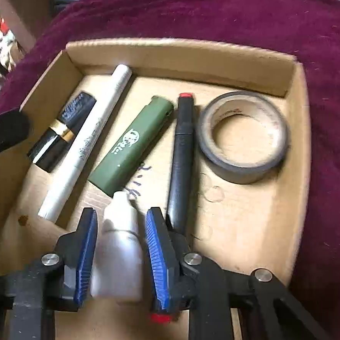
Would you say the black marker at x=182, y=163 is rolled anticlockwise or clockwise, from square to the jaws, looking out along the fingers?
clockwise
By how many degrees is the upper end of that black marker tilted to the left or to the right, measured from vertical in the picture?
right by 5°
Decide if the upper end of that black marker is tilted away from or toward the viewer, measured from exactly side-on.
away
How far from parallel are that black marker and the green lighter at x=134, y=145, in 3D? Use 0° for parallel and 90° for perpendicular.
28°
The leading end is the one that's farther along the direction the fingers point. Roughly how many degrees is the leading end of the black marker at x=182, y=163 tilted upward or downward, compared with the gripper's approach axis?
up by 52°
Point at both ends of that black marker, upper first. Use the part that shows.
x=187, y=93 and x=174, y=233
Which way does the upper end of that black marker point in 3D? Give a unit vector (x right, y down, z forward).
x=0.10, y=-0.93, z=0.35
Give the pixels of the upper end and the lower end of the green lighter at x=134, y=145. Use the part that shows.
x=169, y=99 and x=100, y=190
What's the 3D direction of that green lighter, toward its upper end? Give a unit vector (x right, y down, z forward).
x=0.55, y=-0.80, z=0.24
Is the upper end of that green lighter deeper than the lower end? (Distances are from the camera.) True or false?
true
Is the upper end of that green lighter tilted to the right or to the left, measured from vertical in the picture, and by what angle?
right by 37°
